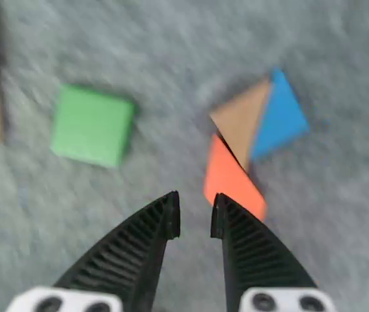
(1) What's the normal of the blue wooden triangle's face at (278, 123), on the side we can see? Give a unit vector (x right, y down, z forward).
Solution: (-0.01, 0.30, -0.95)
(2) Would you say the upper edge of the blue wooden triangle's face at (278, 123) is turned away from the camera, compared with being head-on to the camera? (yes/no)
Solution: no
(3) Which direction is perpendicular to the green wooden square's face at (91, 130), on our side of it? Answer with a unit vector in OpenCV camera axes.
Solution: (-0.05, 0.26, -0.96)
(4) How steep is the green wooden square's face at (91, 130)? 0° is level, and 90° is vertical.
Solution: 2 deg
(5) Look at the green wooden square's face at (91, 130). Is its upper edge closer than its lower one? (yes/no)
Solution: yes
